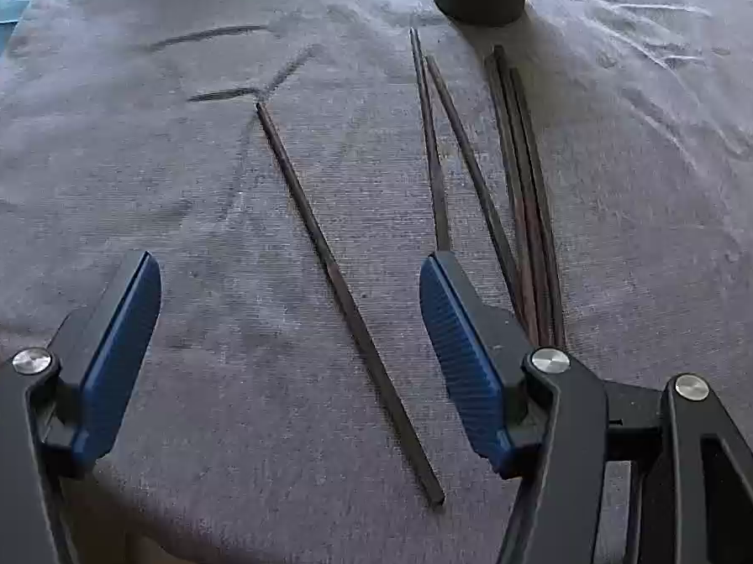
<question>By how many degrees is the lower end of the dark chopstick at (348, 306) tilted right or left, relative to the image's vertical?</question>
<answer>24° right</answer>
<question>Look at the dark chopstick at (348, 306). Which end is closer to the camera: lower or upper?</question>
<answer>the lower end</answer>
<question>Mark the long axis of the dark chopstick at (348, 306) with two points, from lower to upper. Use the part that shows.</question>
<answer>(438, 505) and (257, 102)</answer>
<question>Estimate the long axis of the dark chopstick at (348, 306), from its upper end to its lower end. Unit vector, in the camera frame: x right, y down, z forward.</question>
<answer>(0.41, 0.84, -0.35)</answer>
